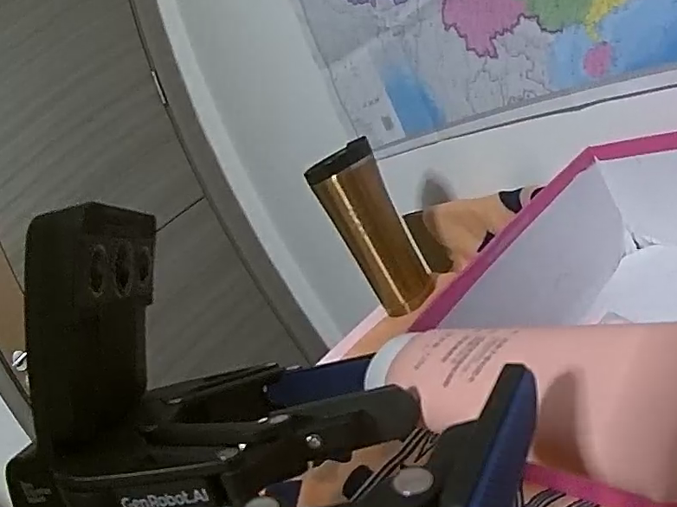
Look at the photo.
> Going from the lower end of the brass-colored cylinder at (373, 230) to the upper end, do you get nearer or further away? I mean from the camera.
Nearer.
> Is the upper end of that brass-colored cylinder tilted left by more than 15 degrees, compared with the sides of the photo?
Yes.
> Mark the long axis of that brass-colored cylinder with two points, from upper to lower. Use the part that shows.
(333, 151) and (417, 308)
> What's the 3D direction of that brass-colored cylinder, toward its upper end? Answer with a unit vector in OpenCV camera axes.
(-0.50, -0.81, -0.29)
